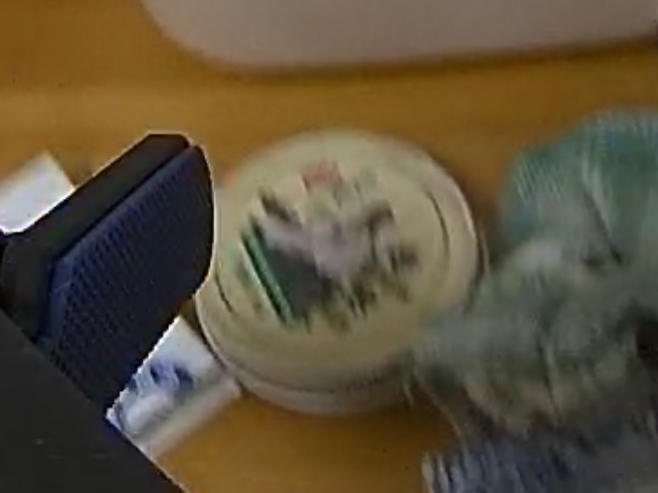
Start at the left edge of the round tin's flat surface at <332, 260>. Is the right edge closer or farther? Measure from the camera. closer
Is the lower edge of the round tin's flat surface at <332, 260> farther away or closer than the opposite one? closer
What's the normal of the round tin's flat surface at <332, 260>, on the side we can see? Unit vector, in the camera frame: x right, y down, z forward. [-0.17, -0.51, -0.84]
